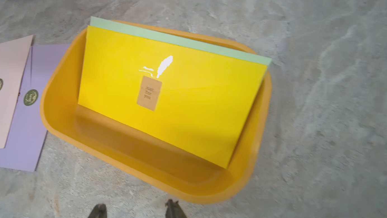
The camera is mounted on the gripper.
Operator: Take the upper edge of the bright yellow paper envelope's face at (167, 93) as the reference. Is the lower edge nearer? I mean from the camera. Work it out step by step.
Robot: Normal (right, down, forward): x=-0.14, y=0.31, z=-0.94
Result: Nope.
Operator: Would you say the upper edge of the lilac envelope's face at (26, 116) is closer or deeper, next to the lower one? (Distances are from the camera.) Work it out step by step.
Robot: Normal (right, down, forward): x=0.05, y=-0.39, z=-0.92
Result: Deeper.
